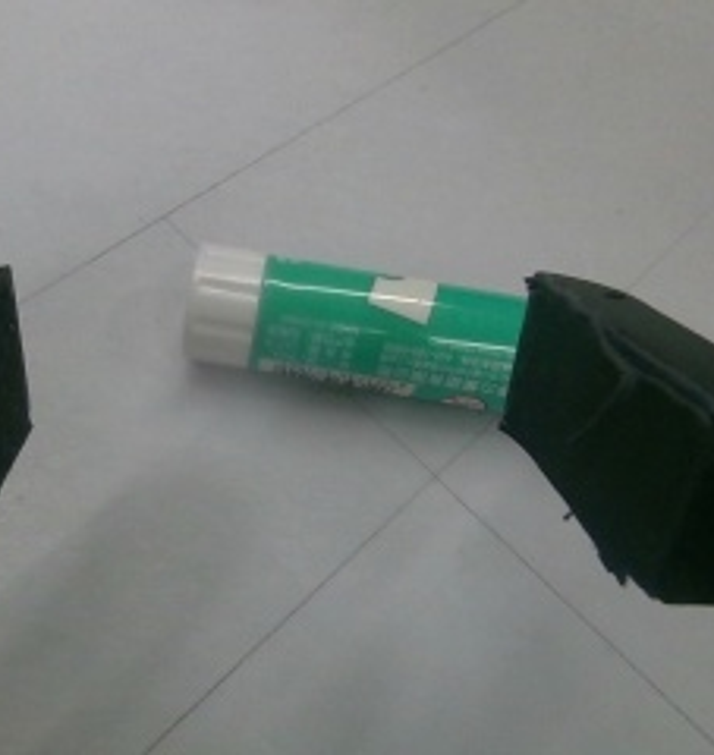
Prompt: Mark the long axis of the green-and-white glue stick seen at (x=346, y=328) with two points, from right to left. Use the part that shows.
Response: (x=515, y=354) and (x=188, y=305)

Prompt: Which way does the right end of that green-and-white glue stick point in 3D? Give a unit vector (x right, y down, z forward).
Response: (0.97, 0.15, 0.17)

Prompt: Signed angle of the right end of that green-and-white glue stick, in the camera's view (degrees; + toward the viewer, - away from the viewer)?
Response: -9

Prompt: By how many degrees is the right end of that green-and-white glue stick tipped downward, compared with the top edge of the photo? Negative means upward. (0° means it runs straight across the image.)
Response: 9

